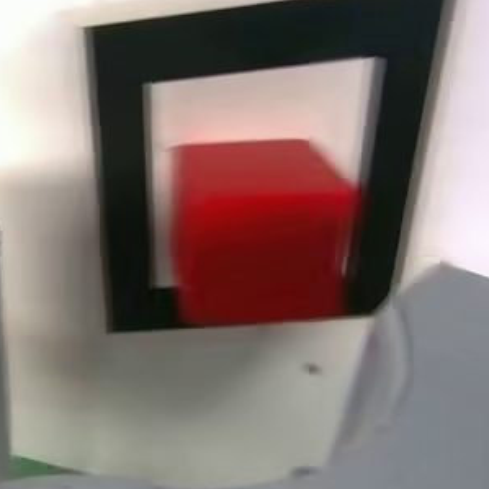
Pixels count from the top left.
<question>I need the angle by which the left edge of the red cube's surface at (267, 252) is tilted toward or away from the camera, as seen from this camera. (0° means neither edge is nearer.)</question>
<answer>Toward by 14°.</answer>
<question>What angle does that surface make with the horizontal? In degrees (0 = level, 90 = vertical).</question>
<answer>2°.</answer>
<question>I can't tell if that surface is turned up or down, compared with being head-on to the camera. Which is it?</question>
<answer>Down.</answer>
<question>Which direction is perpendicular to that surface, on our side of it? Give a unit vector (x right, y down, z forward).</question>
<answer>(0.18, 0.45, -0.87)</answer>
